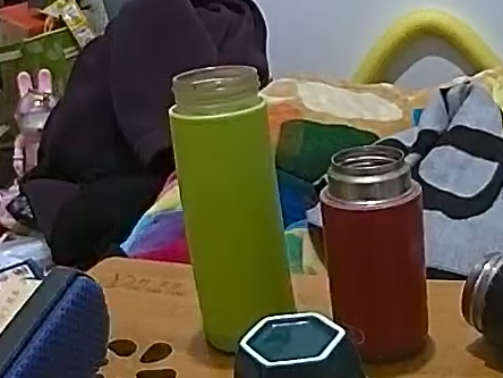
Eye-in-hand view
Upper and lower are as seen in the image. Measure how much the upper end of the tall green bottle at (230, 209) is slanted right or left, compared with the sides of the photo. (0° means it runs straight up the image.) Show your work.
Ends: upper (214, 67); lower (250, 350)
Result: 7° left
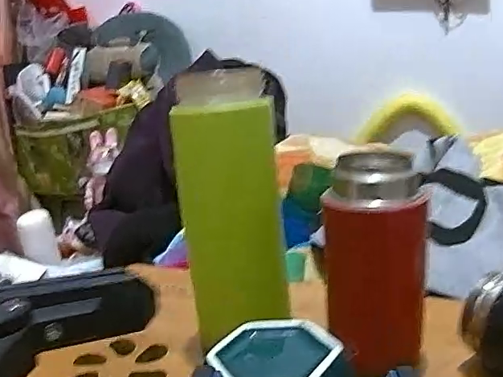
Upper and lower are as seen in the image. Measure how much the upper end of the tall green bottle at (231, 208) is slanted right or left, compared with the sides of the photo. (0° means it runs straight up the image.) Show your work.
Ends: upper (216, 69); lower (250, 347)
Result: 7° left
